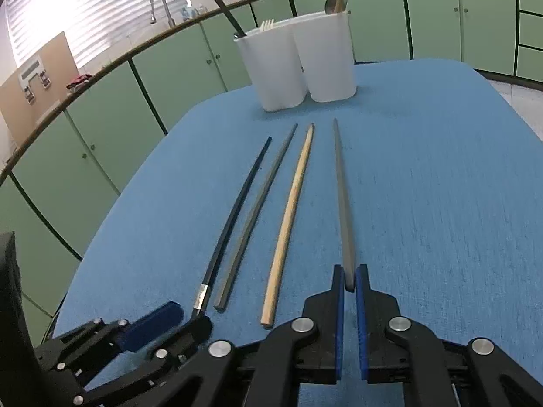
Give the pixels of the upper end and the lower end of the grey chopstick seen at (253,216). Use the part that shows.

(296,123) and (219,311)

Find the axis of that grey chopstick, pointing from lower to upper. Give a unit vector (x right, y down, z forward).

[0.28, -0.71, 0.64]

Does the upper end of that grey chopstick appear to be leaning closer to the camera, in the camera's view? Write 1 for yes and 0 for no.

0

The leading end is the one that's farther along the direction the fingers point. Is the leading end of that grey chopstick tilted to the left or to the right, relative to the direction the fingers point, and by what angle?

right by 6 deg

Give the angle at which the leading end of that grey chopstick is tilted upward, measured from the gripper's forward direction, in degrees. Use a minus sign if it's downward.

31

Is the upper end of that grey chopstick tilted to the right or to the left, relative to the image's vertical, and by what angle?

right by 22 deg

